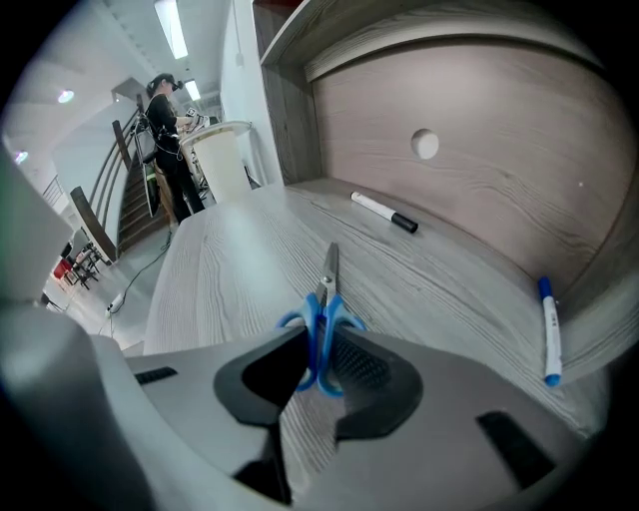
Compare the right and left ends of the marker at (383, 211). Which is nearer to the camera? The right end.
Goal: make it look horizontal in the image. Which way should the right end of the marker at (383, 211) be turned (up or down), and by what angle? Turn it 29 deg up.
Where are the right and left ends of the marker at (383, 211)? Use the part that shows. (416, 229) and (351, 194)
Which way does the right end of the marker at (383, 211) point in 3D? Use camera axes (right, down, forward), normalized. (0.43, 0.58, -0.70)
